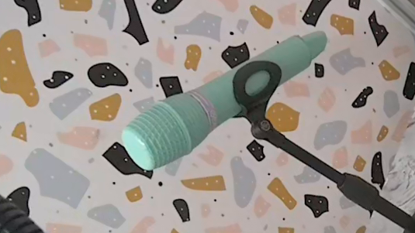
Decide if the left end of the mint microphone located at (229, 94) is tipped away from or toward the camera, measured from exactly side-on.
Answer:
toward the camera
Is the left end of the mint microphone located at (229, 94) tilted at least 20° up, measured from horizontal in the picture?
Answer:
no
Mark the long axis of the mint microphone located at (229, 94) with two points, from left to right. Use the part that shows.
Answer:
(129, 155) and (325, 34)
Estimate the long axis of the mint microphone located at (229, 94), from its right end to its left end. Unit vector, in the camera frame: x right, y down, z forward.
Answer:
x=-0.71, y=0.44, z=-0.55
